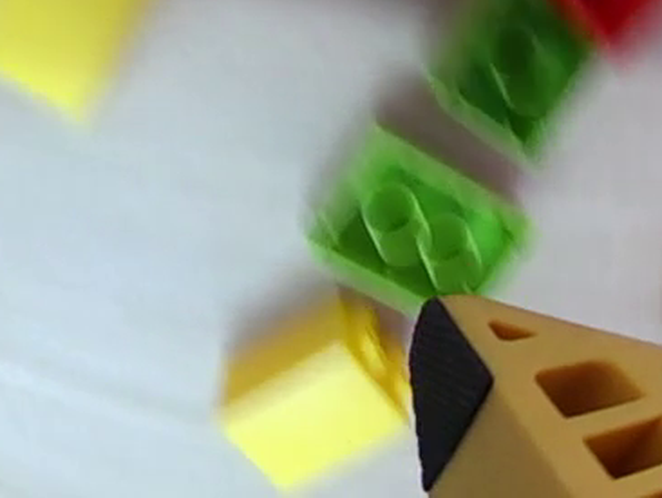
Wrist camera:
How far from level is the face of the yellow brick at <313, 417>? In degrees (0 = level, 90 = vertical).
0 degrees
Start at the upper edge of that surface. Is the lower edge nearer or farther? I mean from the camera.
Farther
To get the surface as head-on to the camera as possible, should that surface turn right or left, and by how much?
Turn it left by 1 degree
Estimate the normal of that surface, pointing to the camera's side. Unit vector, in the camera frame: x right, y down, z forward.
[0.05, 0.41, -0.91]
